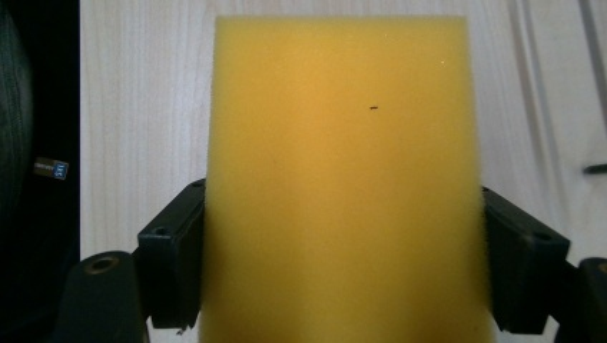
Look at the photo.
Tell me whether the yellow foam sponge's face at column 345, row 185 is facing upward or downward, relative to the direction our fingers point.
Upward
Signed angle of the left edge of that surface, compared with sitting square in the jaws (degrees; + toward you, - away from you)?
-2
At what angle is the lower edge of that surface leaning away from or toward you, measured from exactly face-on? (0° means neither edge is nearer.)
Toward me by 5 deg
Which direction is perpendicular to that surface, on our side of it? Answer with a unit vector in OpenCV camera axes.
x=-0.02, y=-0.13, z=-0.99
